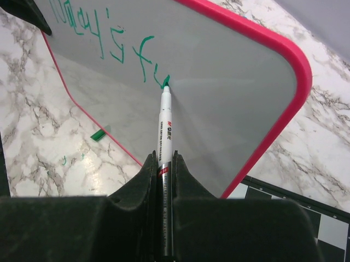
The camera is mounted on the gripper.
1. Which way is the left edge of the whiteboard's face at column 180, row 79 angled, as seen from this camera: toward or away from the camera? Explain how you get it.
Normal (right, down, forward): x=-0.67, y=0.55, z=-0.49
Result: away from the camera
